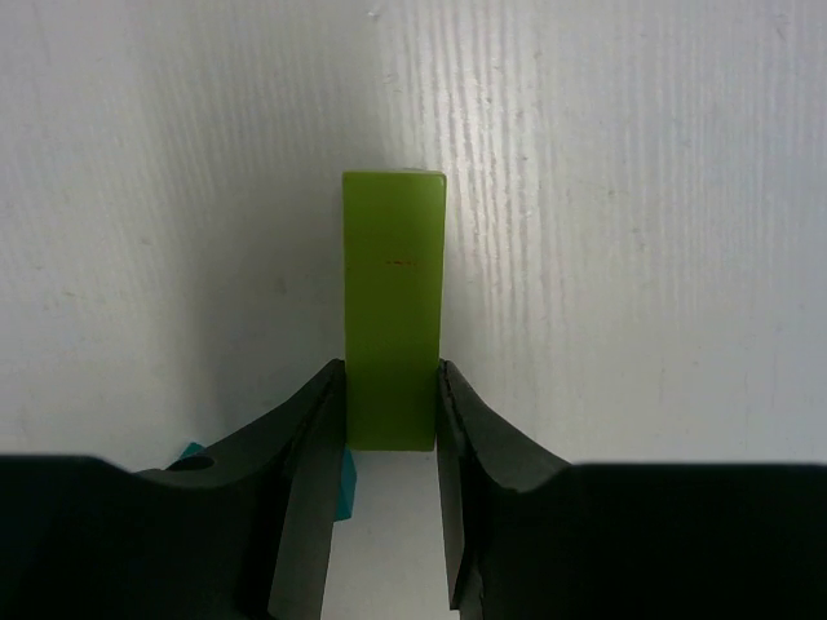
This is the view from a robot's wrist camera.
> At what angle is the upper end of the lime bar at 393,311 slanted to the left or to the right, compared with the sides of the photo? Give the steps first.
Ends: upper 393,172; lower 392,450
Result: 0°
